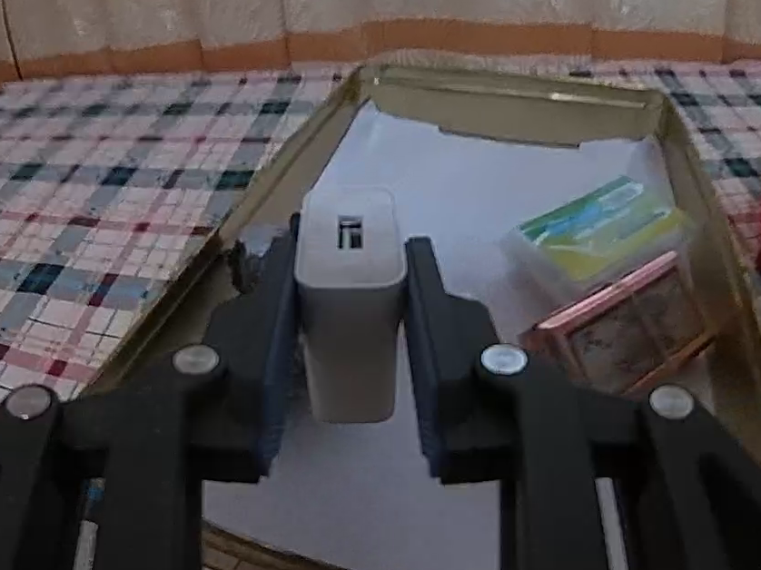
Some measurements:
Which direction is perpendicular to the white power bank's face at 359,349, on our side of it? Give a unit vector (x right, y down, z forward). [0.07, 0.71, -0.70]
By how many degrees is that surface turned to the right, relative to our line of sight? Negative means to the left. 4
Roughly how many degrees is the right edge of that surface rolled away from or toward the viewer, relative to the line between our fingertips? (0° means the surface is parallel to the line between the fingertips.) 1° away
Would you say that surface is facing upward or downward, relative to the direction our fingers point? down
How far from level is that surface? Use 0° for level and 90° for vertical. 87°
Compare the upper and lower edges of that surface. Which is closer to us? upper
